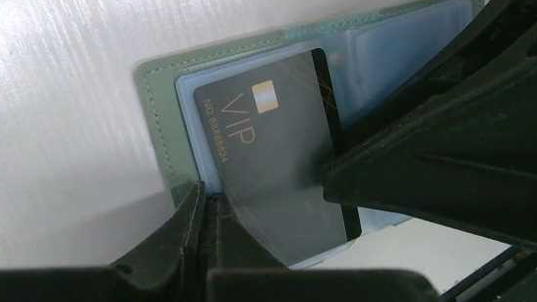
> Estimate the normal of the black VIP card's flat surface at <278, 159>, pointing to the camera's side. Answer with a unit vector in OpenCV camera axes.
x=0.40, y=0.14, z=-0.90
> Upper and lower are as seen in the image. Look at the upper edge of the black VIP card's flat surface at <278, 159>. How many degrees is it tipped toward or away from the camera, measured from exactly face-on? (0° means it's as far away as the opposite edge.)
Toward the camera by 10 deg
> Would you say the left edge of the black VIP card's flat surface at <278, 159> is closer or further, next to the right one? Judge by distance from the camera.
Closer
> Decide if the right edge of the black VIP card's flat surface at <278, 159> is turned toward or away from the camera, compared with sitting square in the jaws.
Away from the camera
